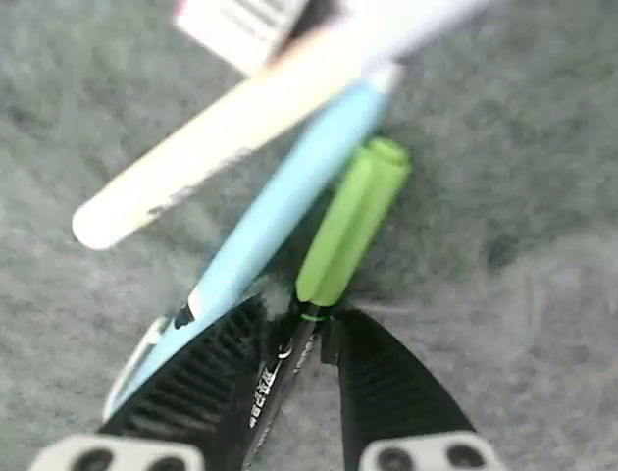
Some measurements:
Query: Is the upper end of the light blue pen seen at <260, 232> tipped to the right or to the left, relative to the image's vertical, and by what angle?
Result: 39 degrees right
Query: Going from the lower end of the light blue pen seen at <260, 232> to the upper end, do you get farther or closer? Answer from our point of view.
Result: Closer
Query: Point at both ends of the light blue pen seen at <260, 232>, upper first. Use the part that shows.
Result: <396, 61> and <110, 418>
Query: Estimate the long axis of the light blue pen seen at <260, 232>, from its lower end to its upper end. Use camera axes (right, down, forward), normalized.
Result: (0.59, -0.69, -0.42)
